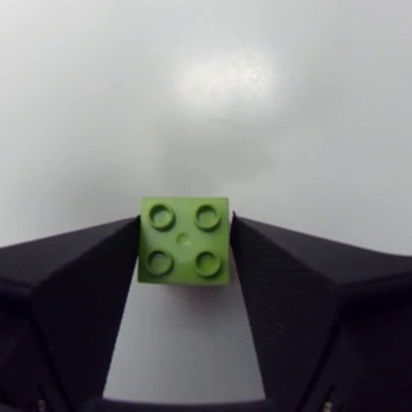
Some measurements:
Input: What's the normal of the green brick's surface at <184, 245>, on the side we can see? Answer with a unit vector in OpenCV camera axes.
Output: x=-0.04, y=-0.12, z=-0.99
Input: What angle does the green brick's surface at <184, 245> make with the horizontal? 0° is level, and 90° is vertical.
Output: 12°
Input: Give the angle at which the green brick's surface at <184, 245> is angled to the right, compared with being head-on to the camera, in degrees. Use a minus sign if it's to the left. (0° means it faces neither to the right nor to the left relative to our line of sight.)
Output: -6
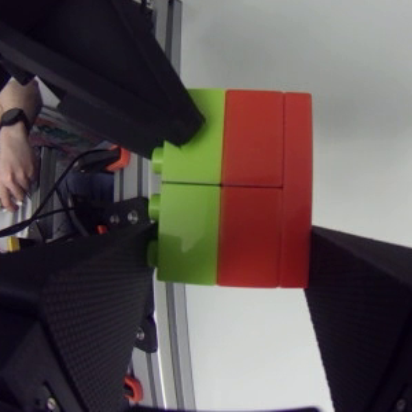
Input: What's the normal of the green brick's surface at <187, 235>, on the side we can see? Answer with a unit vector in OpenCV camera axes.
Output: x=-0.13, y=-0.01, z=-0.99
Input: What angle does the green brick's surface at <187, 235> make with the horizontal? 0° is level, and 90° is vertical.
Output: 39°
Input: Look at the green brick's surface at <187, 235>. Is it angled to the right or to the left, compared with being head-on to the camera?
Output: Left
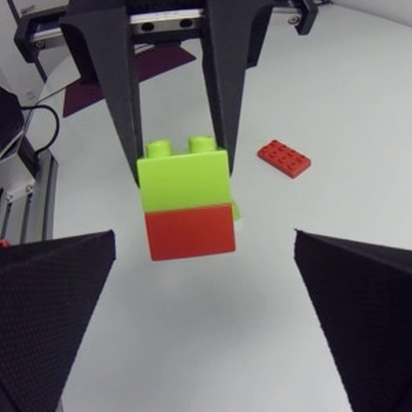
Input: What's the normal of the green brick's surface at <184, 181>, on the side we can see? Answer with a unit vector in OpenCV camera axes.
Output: x=0.05, y=0.16, z=-0.99
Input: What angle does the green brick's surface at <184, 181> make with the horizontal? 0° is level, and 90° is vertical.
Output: 54°
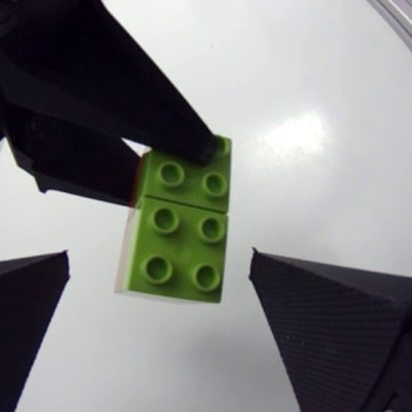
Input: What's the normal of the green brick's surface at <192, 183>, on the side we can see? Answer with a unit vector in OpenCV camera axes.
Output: x=0.31, y=-0.24, z=-0.92
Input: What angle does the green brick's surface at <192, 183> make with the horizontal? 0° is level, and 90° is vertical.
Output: 50°
